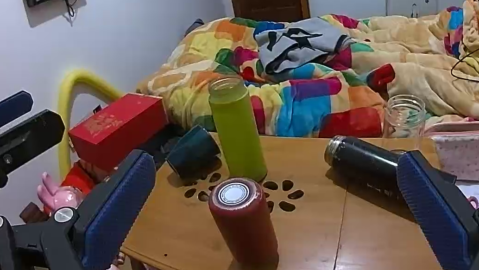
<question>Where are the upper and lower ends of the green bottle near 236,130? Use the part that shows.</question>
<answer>224,77 and 250,183</answer>
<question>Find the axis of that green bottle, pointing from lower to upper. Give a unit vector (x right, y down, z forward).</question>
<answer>[-0.19, -0.83, -0.53]</answer>
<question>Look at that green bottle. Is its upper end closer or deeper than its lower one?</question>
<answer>closer</answer>
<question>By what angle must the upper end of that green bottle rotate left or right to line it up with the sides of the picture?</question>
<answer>turn it right by 14°</answer>
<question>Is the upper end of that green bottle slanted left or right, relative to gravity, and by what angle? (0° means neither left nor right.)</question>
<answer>right by 1°</answer>
